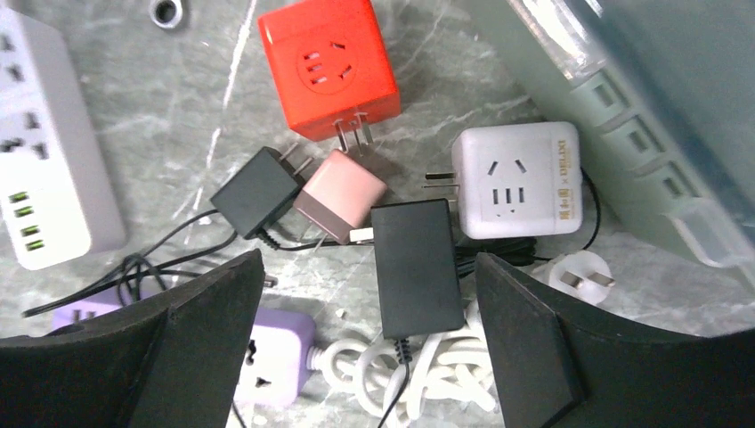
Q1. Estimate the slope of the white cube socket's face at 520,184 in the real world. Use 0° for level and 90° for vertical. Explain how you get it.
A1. Normal (right, down, forward): (-0.11, 0.04, -0.99)
Up: (-0.08, 0.05, -1.00)
Result: 2°

